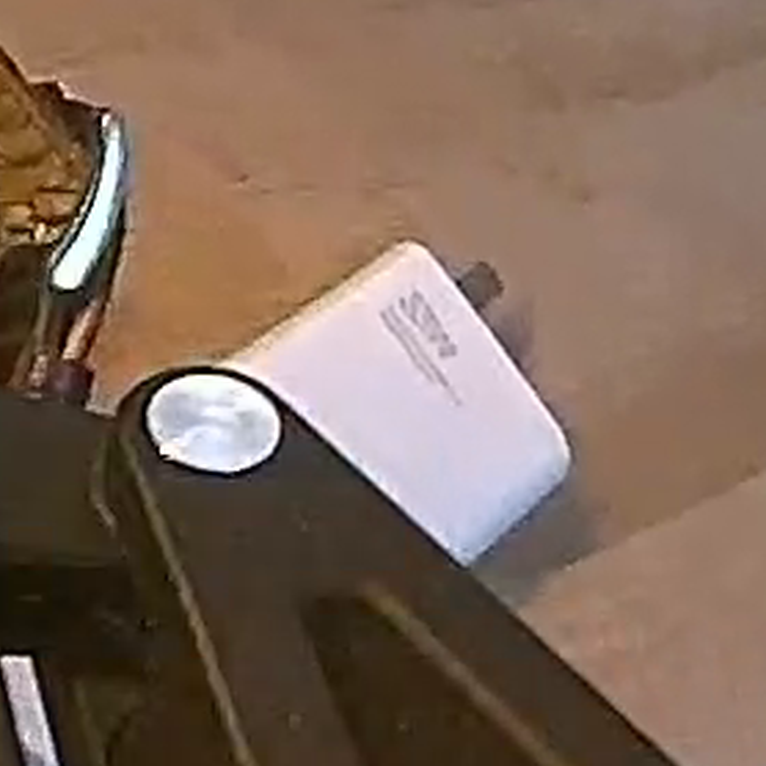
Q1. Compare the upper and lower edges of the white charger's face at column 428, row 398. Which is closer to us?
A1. lower

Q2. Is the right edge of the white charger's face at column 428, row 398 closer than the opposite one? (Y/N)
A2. N

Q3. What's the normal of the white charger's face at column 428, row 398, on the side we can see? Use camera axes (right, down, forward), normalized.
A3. x=0.50, y=-0.43, z=-0.75

